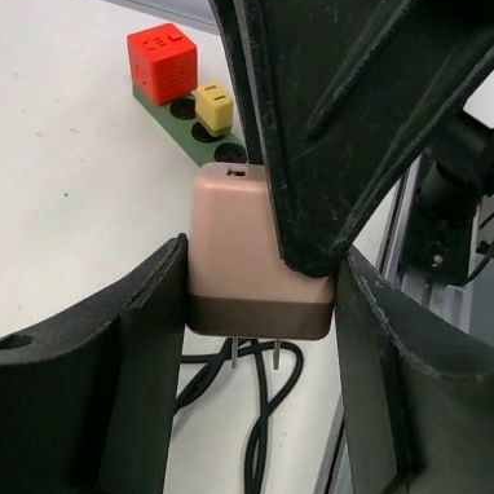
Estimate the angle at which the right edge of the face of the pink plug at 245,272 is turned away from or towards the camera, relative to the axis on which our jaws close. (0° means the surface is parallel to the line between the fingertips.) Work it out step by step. Normal (right, down, forward): [-0.08, 0.31, -0.95]
Line between the fingertips: [1.00, 0.02, -0.08]
Result: 0 degrees
